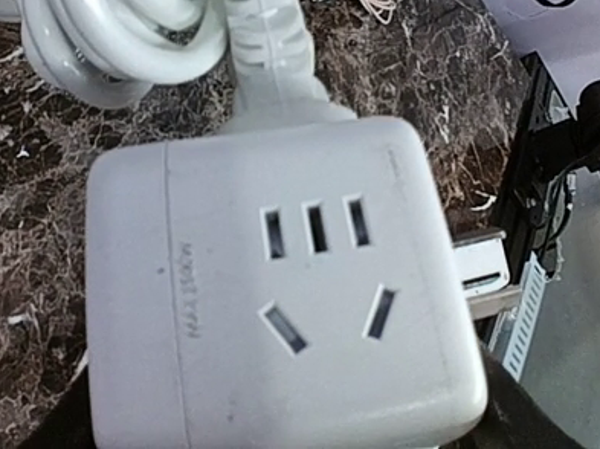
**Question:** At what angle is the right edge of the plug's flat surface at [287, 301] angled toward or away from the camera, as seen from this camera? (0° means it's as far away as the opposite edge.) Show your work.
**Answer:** Normal (right, down, forward): (0.04, -0.33, -0.94)
Result: 1 degree away

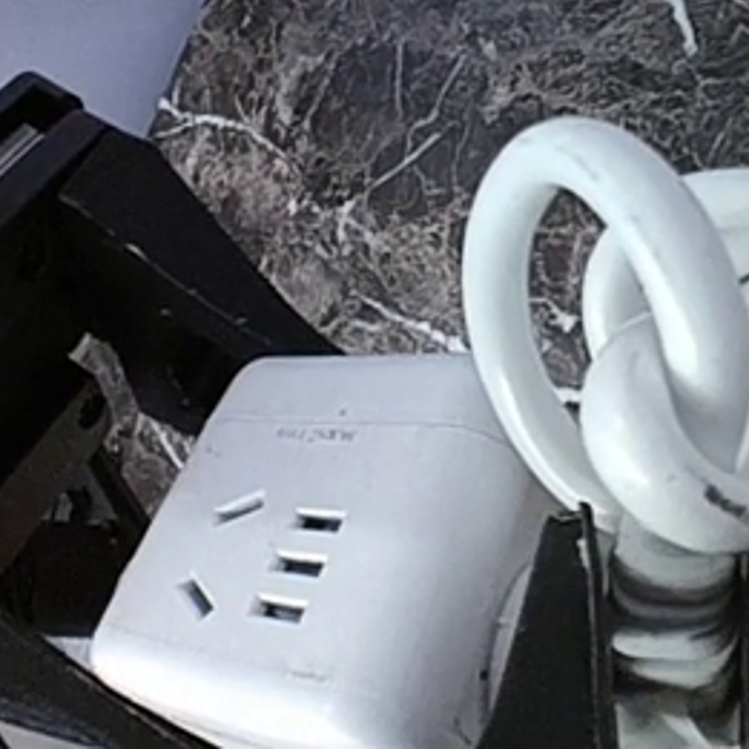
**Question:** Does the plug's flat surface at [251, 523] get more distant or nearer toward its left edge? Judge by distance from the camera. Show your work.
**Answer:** Normal (right, down, forward): (-0.50, -0.63, -0.60)
Result: More distant

